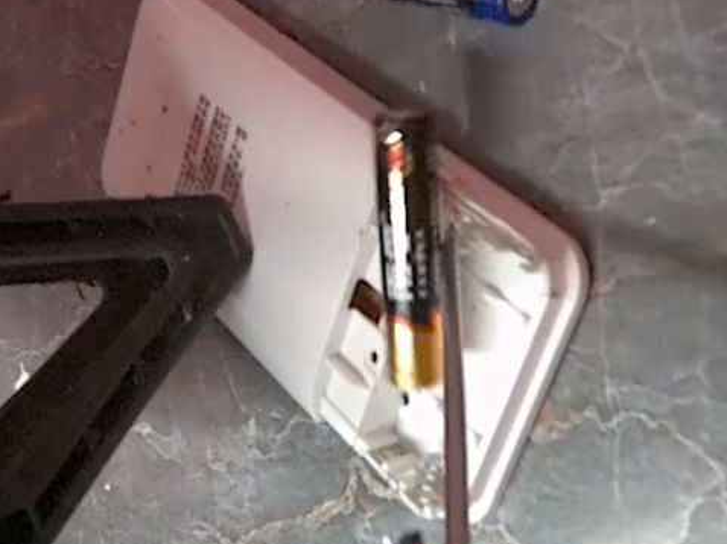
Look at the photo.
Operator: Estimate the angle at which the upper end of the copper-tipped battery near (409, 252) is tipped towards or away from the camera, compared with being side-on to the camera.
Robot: 1 deg away
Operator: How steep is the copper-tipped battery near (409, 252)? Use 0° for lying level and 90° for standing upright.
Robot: 2 deg
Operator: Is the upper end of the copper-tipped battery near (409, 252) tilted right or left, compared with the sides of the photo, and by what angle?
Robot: 2 deg left
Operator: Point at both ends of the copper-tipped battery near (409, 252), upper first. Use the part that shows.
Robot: (404, 111) and (415, 393)
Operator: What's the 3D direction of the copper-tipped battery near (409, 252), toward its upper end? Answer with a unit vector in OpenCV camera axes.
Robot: (-0.04, -1.00, 0.00)
